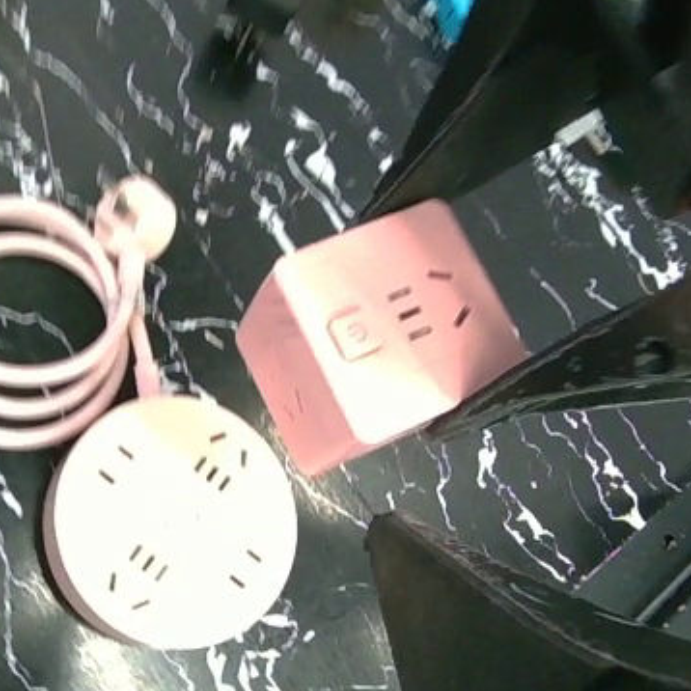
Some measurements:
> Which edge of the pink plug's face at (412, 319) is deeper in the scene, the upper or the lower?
upper
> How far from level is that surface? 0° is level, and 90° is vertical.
12 degrees
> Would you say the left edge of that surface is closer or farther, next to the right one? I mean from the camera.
closer
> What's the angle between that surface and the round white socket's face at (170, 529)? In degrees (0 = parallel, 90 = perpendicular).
12 degrees
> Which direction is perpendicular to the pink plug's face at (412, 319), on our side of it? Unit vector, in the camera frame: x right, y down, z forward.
(0.31, -0.31, -0.90)
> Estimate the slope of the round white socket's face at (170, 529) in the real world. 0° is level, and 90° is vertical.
0 degrees
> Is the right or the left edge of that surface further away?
right
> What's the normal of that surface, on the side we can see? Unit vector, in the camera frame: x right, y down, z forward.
(0.49, -0.35, -0.80)
